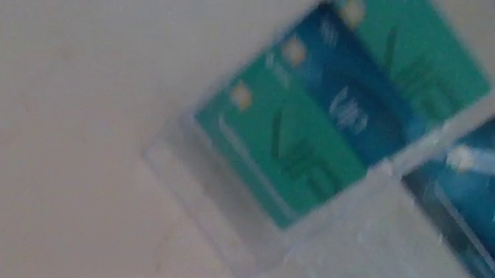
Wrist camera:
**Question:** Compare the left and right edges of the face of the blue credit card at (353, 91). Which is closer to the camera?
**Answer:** left

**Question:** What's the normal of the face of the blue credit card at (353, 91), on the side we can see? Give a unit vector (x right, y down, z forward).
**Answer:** x=0.08, y=-0.08, z=-0.99

